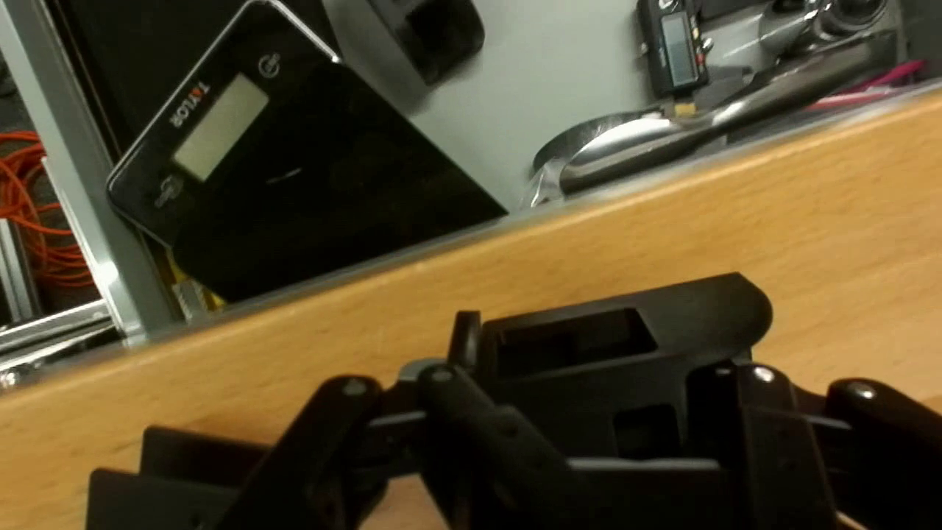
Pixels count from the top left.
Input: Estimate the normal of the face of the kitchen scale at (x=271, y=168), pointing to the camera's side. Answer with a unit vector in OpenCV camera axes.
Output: [0.09, 0.16, -0.98]
